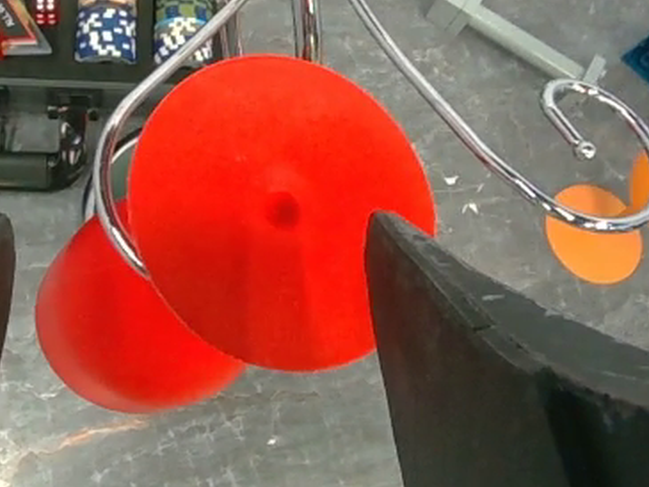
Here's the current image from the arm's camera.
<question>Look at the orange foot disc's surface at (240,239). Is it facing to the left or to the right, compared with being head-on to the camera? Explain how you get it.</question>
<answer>Normal (right, down, forward): [0.35, -0.20, -0.91]
Result: right</answer>
